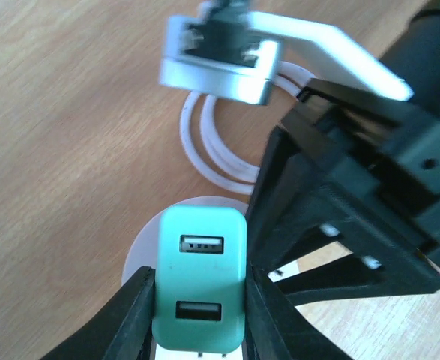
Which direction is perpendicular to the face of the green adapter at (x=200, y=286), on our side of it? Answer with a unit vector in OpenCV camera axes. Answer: [0.05, -0.17, -0.98]
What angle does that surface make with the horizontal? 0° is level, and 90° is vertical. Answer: 4 deg
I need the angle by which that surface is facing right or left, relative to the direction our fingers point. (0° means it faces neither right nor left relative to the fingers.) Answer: left by 1 deg
